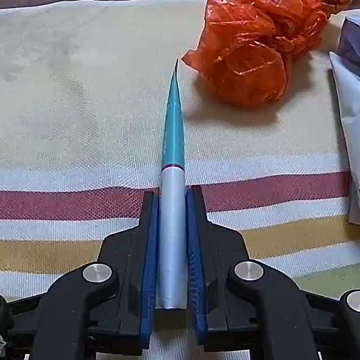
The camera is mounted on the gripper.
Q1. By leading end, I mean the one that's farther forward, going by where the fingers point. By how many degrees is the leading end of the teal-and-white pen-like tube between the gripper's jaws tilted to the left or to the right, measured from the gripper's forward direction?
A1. 1 degree right

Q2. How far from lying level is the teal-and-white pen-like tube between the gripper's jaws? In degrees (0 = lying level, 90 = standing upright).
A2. 8 degrees

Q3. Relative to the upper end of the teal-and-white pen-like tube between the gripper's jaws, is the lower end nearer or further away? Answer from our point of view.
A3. Nearer

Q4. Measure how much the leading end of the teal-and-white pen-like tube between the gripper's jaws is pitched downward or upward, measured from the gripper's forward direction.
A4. 27 degrees up

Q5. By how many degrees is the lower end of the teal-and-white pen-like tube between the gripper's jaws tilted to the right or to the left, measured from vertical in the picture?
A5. 0 degrees

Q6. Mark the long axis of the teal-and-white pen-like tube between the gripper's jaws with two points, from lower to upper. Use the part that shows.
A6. [171, 308] and [173, 66]

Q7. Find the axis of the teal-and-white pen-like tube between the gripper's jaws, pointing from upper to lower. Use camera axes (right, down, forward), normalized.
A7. [0.01, 0.80, -0.60]

